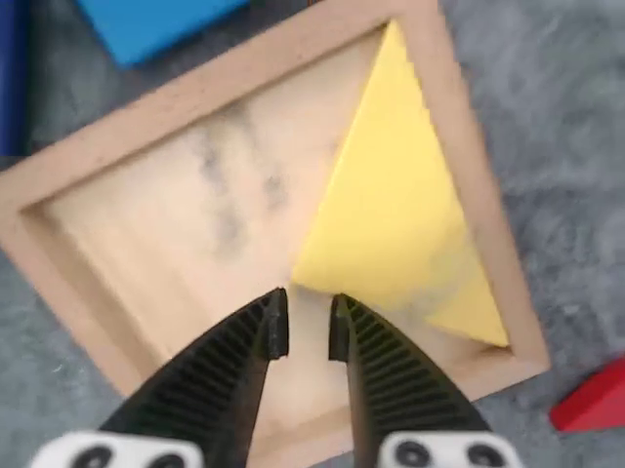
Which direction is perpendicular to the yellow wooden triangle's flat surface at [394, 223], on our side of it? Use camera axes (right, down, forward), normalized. [0.00, 0.35, -0.94]
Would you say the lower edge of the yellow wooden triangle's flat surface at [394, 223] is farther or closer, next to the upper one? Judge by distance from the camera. Farther
